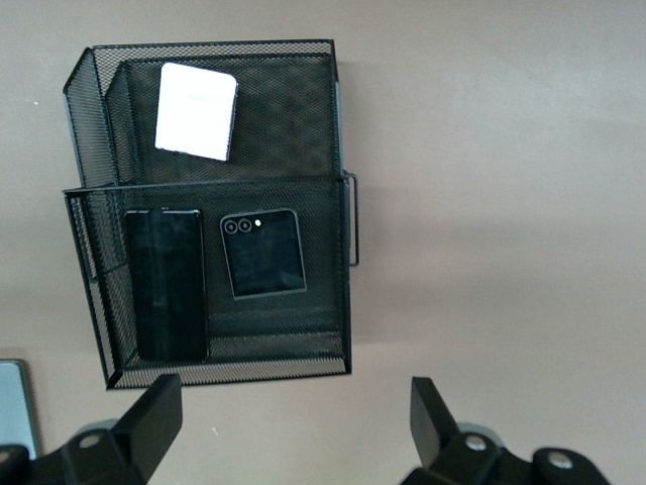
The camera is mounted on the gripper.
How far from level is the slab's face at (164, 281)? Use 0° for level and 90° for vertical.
9 degrees
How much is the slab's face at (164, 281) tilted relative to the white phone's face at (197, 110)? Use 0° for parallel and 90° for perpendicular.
16 degrees
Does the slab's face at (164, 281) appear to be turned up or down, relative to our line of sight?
down
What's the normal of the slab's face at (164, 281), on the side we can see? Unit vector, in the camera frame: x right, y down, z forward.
x=0.08, y=0.09, z=-0.99
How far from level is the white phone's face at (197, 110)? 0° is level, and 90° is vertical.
7 degrees
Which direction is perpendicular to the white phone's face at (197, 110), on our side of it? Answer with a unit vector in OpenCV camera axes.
x=0.06, y=0.36, z=-0.93
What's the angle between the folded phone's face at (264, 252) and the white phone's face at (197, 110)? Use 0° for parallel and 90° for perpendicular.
6 degrees
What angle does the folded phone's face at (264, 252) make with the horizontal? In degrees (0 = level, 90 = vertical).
3 degrees
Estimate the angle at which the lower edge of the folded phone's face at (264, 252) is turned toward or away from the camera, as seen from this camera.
away from the camera by 16 degrees
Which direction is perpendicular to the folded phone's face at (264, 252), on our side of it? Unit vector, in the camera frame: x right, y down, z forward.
x=0.08, y=0.26, z=-0.96
